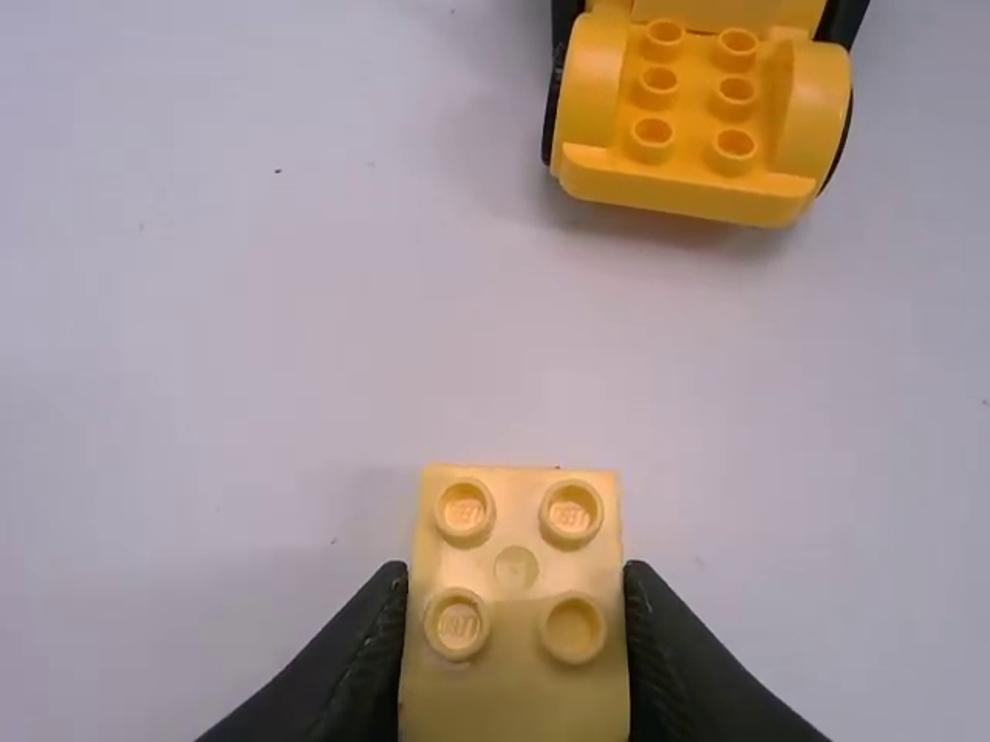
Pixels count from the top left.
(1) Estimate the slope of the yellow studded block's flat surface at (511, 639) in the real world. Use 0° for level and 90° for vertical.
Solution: 5 degrees
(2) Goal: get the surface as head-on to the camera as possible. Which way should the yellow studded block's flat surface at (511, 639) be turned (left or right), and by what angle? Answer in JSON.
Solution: {"turn": "right", "degrees": 1}
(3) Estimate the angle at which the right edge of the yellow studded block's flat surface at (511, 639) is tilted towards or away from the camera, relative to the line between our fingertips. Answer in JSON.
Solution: {"direction": "towards", "degrees": 1}
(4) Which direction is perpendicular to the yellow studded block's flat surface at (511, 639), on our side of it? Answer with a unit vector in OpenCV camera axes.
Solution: (-0.04, -0.38, -0.92)
